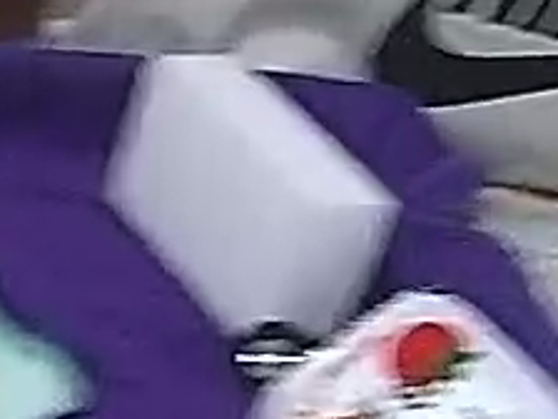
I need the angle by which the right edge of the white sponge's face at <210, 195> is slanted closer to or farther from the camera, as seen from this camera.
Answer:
Closer to the camera by 50 degrees.
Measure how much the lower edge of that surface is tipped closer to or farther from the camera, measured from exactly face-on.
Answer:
Farther from the camera by 3 degrees.
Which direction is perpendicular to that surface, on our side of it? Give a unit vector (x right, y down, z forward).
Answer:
(-0.74, 0.04, -0.67)
